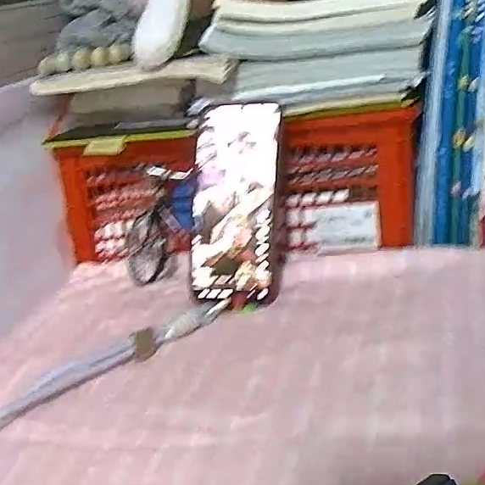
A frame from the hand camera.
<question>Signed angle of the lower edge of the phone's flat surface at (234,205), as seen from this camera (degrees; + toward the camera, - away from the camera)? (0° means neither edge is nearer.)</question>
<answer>4</answer>
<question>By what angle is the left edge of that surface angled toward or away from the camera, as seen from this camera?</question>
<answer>21 degrees away</answer>
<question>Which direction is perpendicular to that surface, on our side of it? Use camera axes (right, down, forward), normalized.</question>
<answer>[-0.34, 0.00, -0.94]</answer>
